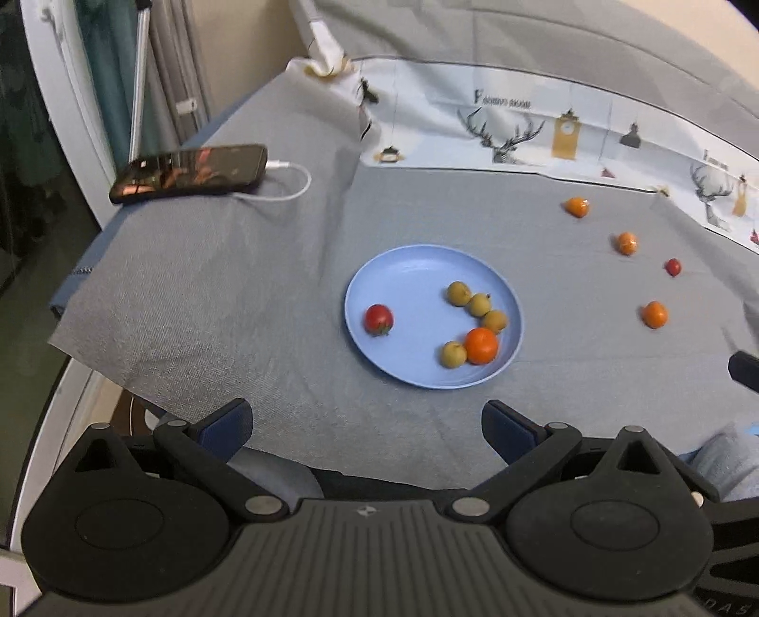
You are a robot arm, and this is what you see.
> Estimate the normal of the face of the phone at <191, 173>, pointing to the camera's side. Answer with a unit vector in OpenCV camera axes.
x=0.15, y=-0.57, z=-0.81
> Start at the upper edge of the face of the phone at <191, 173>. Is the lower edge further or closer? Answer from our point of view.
closer
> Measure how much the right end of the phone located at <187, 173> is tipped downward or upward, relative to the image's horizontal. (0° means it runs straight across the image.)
7° up
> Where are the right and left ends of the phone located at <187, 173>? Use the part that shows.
<267, 166> and <108, 185>
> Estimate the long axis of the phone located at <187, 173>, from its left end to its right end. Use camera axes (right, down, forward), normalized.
x=0.97, y=-0.04, z=0.22
